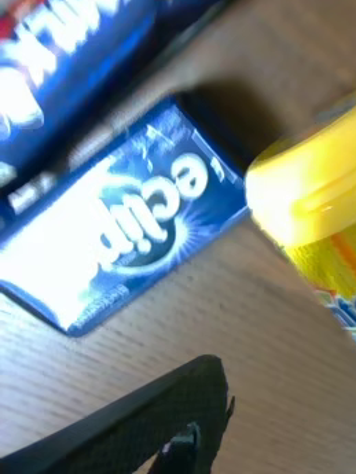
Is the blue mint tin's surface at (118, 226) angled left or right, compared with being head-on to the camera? Left
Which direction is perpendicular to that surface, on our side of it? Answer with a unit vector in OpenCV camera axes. x=-0.32, y=0.40, z=-0.86
